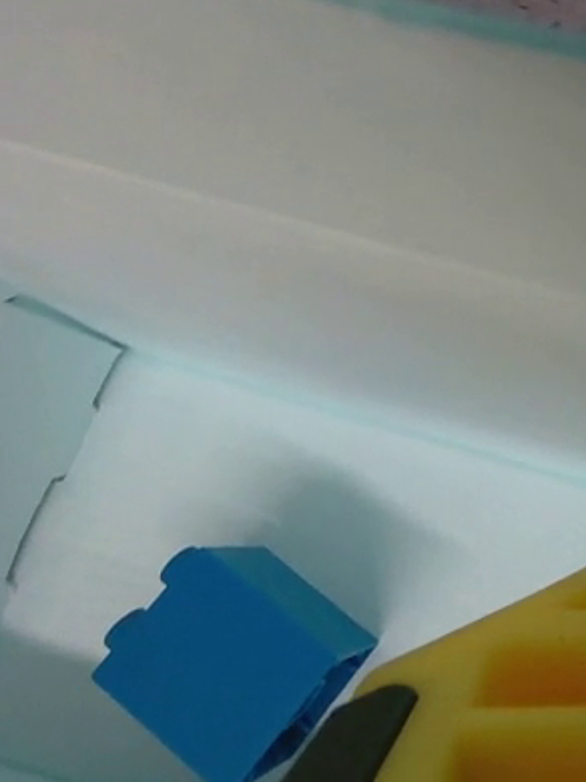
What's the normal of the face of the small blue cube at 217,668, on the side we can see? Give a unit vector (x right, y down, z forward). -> (-0.37, -0.17, -0.91)
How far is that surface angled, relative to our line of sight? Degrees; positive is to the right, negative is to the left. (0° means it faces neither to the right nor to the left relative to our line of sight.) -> -26
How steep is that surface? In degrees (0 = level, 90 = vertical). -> 3°
